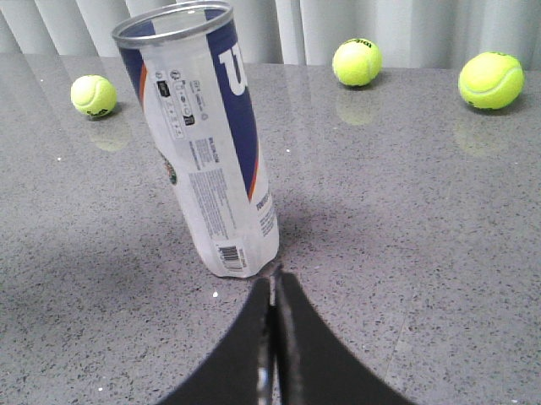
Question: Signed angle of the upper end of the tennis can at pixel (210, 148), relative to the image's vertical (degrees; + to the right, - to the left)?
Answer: -18

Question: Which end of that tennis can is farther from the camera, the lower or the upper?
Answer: Lower.

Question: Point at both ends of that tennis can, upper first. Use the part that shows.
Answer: (165, 6) and (250, 275)

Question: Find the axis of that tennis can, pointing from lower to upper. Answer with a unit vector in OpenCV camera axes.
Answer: x=-0.17, y=-0.74, z=-0.65

